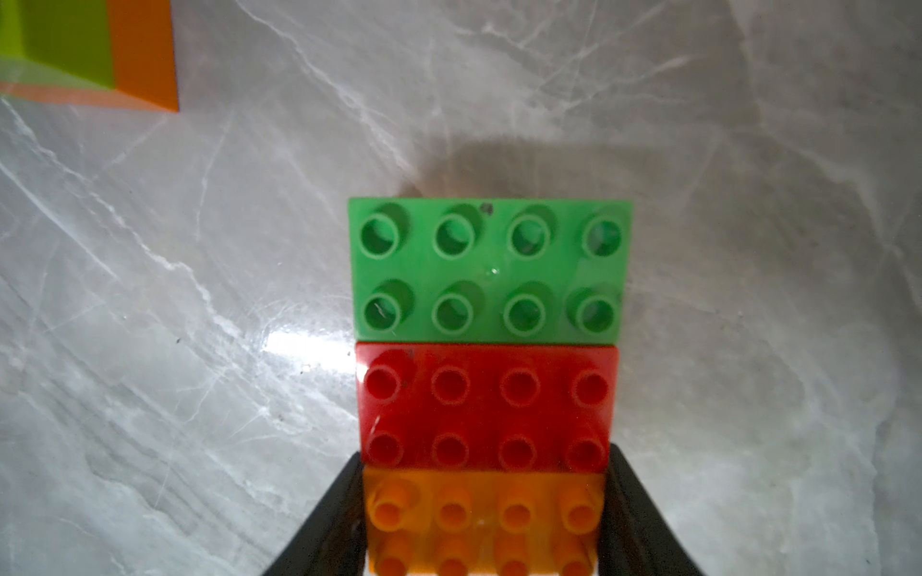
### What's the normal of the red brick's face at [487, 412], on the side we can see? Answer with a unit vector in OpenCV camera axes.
(-0.02, 0.18, -0.98)

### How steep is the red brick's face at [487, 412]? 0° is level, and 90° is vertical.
2 degrees

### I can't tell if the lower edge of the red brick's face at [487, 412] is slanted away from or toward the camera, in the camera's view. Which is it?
away

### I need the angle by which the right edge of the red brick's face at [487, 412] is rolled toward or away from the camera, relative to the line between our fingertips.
toward by 1 degree

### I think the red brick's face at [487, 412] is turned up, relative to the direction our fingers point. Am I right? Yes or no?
yes

